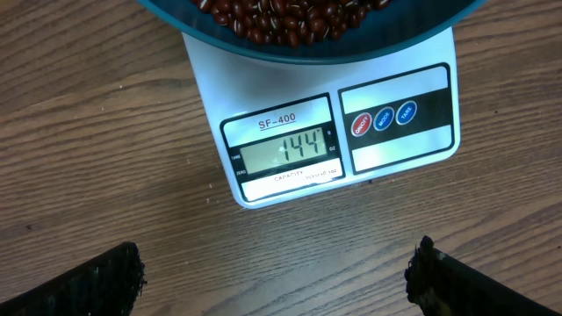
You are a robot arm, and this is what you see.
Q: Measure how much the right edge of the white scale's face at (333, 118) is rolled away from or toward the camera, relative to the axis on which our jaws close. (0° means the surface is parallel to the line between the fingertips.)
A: 3° away from the camera.
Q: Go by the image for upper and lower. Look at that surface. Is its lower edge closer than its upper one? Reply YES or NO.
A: NO
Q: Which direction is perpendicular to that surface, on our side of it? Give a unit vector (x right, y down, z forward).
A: (0.05, 0.29, -0.96)
